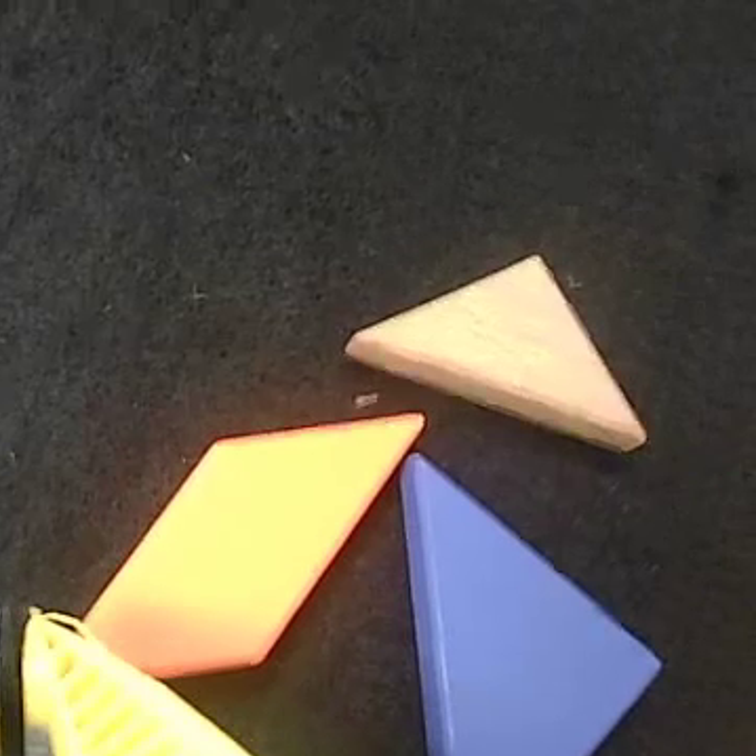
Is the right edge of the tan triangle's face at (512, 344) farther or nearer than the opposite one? farther
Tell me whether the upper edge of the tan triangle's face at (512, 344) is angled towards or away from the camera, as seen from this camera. away from the camera
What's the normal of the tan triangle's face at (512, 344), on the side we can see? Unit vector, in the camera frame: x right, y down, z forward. [0.21, -0.30, -0.93]
